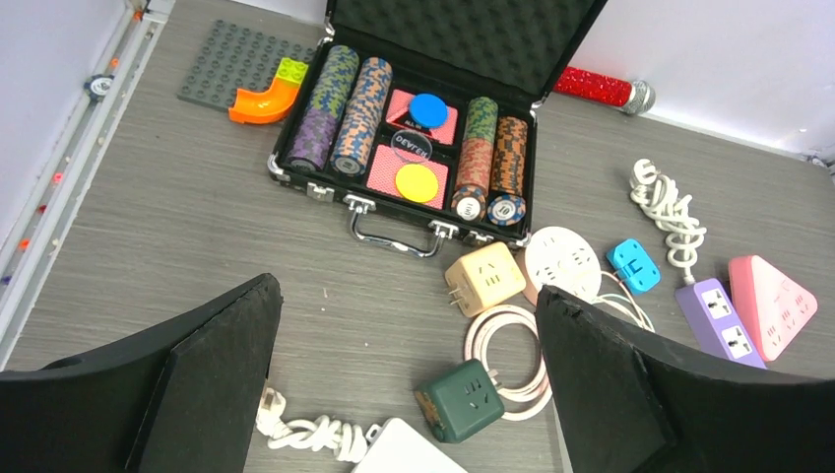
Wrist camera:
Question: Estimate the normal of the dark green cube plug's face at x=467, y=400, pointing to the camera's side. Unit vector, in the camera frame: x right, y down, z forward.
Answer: (0.23, -0.40, -0.88)

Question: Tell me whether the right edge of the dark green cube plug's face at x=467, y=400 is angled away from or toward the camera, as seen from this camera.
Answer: Away from the camera.

